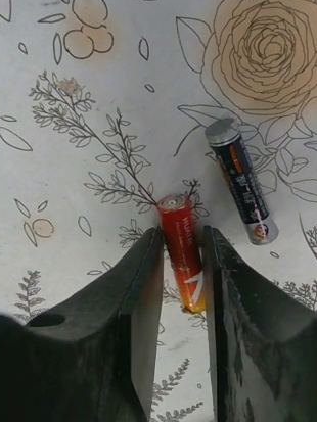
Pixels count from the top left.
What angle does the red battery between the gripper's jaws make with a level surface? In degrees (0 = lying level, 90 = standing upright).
5 degrees
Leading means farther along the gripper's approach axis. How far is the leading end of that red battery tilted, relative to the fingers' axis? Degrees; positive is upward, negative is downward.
63
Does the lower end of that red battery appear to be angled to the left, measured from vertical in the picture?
no
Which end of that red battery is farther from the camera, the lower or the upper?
lower
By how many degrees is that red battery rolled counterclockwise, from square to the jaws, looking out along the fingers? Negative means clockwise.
10
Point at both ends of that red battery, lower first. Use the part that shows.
x=196, y=313 and x=172, y=194
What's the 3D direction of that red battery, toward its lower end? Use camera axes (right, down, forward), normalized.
(0.19, 0.88, 0.43)
